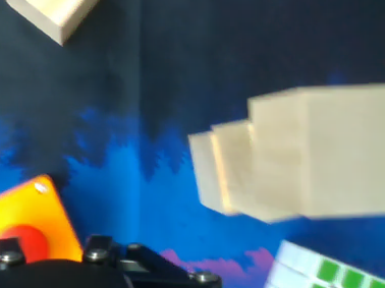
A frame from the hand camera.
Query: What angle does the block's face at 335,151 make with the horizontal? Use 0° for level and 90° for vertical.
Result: 2 deg.
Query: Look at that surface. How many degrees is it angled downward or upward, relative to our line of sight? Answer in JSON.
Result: {"direction": "down", "degrees": 1}
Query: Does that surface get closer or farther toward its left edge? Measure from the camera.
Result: Closer.
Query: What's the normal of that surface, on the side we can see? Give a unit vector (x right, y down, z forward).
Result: x=0.25, y=0.00, z=-0.97
